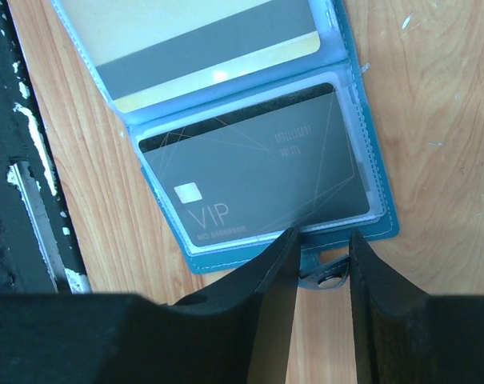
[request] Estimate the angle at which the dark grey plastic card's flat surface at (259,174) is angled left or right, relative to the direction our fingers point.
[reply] Left by 7 degrees
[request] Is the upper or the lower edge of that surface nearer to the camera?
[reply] Upper
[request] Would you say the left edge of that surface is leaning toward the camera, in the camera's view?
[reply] No
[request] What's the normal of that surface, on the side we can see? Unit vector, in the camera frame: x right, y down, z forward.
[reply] x=-0.35, y=0.40, z=-0.85
